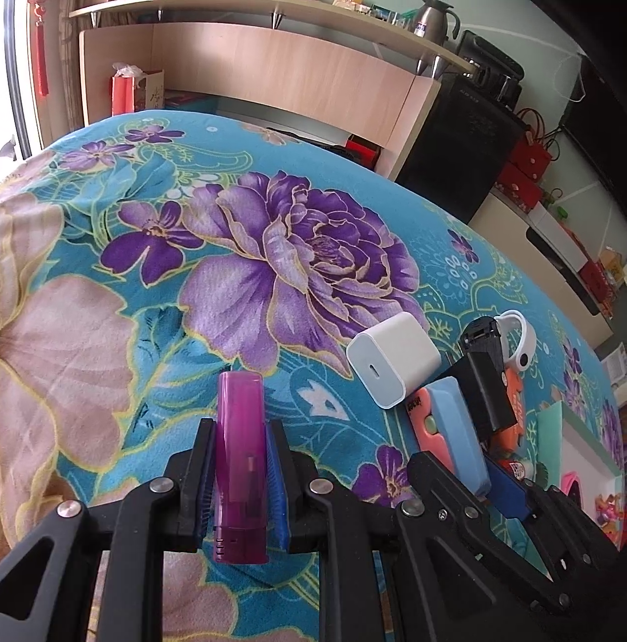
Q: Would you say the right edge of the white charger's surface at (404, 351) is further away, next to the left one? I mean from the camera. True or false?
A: true
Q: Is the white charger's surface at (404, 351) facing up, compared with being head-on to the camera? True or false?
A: true
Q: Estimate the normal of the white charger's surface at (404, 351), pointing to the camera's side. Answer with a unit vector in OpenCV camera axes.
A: x=0.34, y=-0.57, z=-0.75
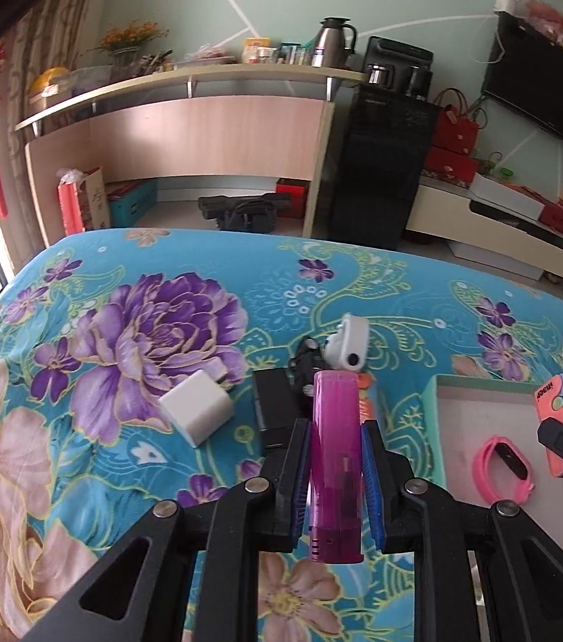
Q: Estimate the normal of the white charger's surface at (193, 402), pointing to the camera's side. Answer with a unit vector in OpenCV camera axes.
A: x=0.04, y=-0.74, z=-0.67
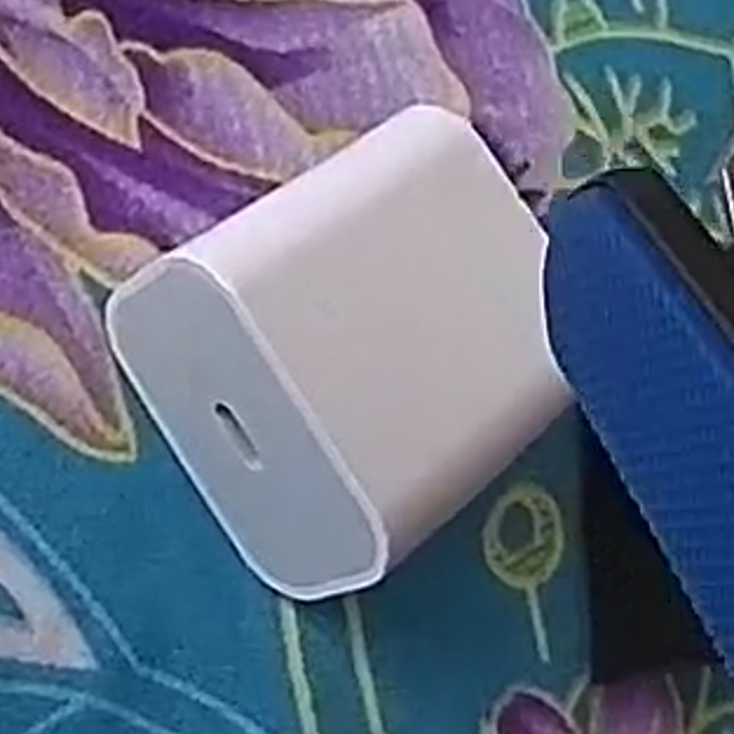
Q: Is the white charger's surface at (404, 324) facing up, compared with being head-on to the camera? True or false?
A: true
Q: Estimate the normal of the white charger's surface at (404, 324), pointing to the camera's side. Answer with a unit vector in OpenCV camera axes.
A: x=0.53, y=-0.27, z=-0.81
